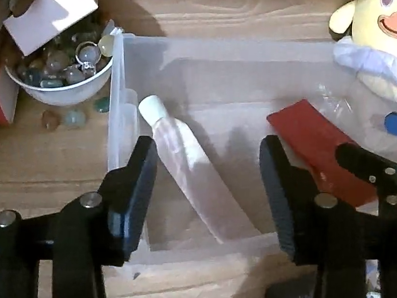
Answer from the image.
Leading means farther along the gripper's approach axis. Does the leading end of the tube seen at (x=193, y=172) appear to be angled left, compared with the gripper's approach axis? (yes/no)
yes

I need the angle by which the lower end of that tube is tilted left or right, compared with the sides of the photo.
right by 33°

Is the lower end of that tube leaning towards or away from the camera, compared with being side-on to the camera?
towards

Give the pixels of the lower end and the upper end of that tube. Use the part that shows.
(x=243, y=244) and (x=147, y=96)

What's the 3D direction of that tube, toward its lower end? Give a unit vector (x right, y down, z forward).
x=0.52, y=0.79, z=-0.33

